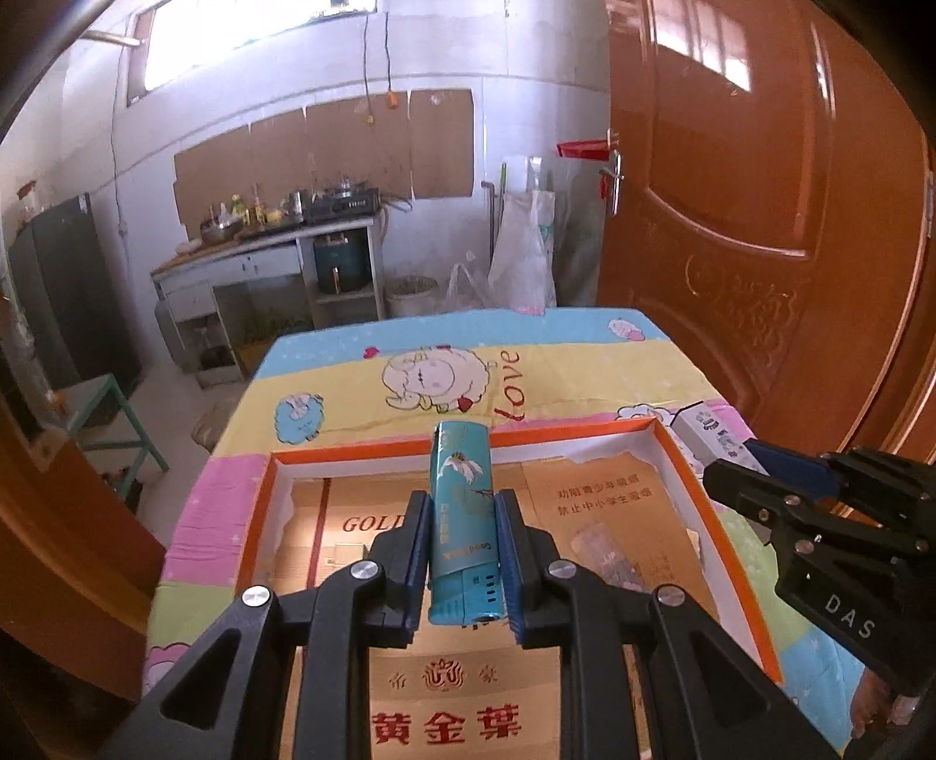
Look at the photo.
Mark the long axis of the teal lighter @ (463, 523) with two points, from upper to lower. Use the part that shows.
(458, 421) and (468, 625)

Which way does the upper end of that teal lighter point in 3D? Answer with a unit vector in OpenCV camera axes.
x=-0.05, y=-0.66, z=0.75

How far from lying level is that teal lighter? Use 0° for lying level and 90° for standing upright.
6 deg.

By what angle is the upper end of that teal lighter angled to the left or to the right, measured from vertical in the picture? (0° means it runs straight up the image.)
To the left by 3 deg.

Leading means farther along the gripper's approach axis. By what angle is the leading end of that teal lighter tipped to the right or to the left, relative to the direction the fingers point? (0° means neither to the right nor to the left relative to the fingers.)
To the left by 2 deg.

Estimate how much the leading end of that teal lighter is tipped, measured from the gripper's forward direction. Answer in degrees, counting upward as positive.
30

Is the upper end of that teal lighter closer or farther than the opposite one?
Farther.

